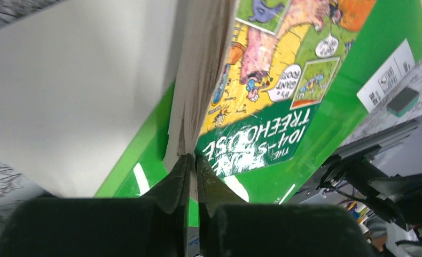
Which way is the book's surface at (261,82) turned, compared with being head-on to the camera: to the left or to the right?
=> right
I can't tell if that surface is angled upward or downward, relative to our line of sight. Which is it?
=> down
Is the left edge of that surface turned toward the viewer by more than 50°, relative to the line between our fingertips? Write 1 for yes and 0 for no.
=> 0
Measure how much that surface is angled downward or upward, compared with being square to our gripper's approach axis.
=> up by 14°
